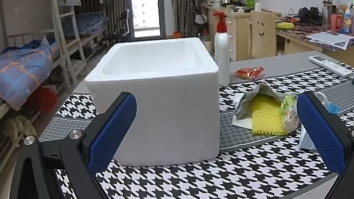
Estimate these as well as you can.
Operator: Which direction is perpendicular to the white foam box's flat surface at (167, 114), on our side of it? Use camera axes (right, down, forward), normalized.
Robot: [0.09, 0.51, -0.86]
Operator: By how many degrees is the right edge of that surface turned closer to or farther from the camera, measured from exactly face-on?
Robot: 3° farther
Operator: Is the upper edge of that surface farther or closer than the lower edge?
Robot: Closer
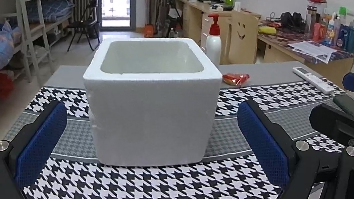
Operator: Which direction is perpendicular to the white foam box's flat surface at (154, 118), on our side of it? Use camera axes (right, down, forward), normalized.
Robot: [0.17, 0.54, -0.83]
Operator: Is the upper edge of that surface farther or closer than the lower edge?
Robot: Closer
